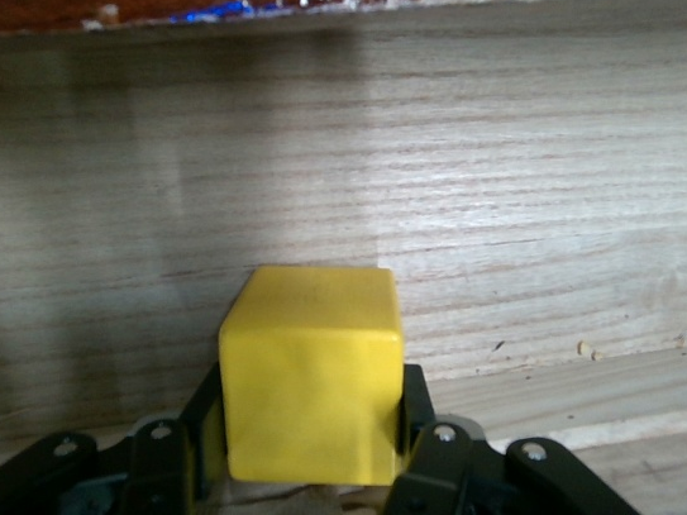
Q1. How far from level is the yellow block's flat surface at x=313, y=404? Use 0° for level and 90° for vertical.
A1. 6°

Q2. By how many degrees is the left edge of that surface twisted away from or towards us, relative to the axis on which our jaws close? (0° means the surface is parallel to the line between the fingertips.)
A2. 0°

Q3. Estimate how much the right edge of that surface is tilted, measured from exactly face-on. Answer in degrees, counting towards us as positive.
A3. 4

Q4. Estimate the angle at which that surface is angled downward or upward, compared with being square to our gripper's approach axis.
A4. 4° down

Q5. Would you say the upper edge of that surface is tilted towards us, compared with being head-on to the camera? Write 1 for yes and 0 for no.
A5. 1

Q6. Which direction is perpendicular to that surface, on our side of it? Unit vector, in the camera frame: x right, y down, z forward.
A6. [0.00, 0.27, -0.96]

